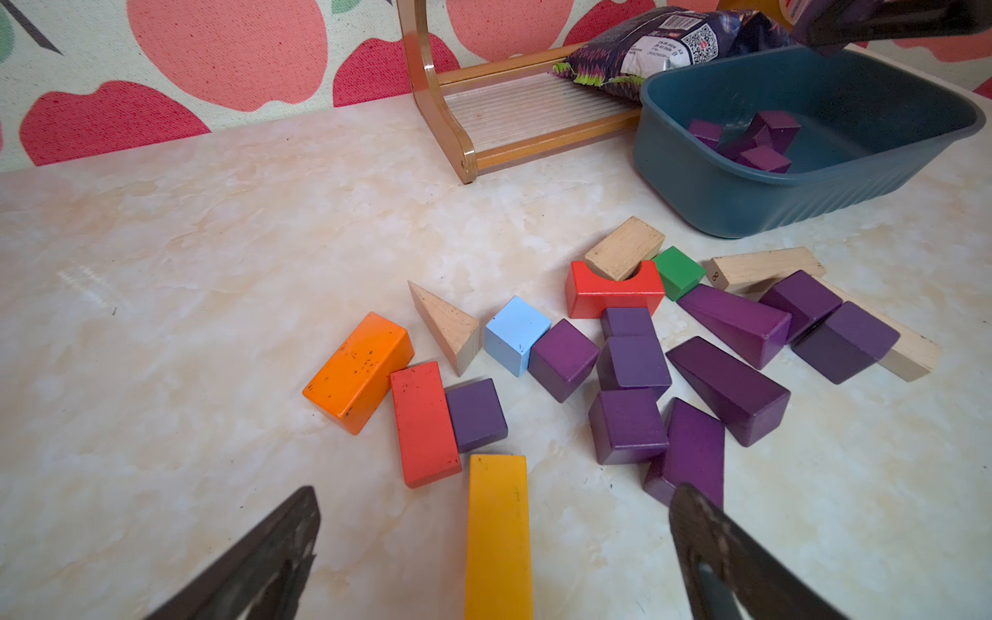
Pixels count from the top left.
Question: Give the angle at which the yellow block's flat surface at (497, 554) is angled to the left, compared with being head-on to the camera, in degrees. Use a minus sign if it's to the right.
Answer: 1

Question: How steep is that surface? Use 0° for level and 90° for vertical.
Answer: 5 deg

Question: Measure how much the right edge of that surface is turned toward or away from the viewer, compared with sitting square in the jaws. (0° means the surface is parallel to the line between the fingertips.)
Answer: toward by 2 deg

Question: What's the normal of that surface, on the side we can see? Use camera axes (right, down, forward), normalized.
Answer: x=-0.02, y=-0.64, z=-0.76

